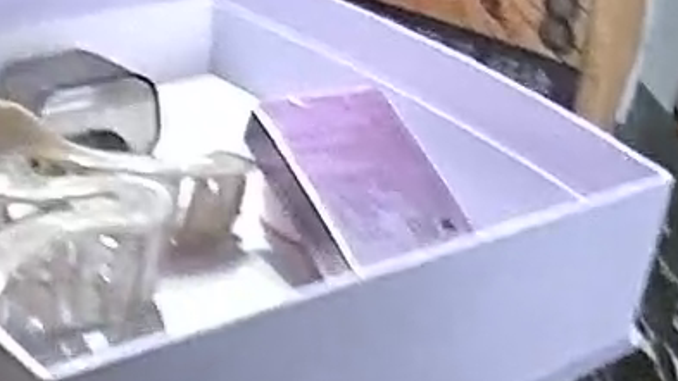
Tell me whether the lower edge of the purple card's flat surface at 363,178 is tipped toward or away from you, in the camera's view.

Toward.

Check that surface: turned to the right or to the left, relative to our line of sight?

Right.

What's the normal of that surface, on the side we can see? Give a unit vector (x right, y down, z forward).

x=0.29, y=-0.67, z=-0.68

